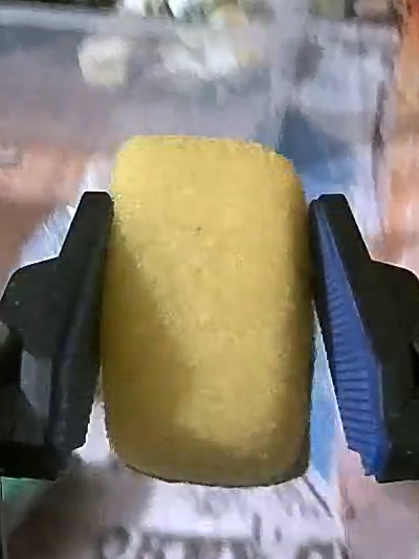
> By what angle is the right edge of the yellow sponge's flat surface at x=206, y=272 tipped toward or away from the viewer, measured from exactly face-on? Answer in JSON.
{"direction": "toward", "degrees": 5}
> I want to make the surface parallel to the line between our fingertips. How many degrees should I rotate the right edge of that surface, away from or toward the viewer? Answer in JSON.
{"turn": "away", "degrees": 4}
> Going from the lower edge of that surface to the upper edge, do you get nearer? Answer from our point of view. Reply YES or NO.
NO
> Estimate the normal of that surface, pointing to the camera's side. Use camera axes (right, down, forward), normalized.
[-0.07, -0.48, -0.87]
